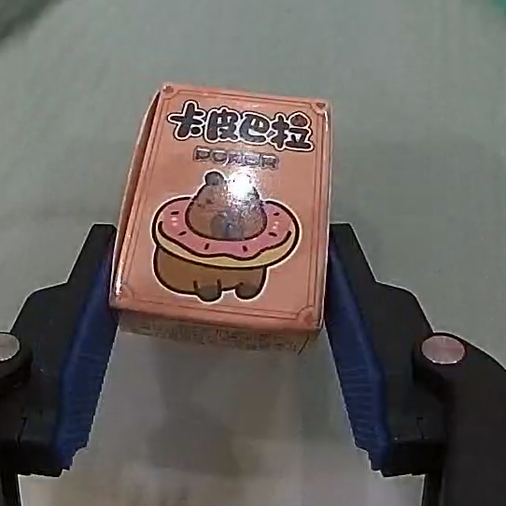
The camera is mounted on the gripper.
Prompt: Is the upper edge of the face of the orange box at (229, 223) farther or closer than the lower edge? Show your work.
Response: Normal (right, down, forward): [0.09, -0.39, -0.91]
Result: farther

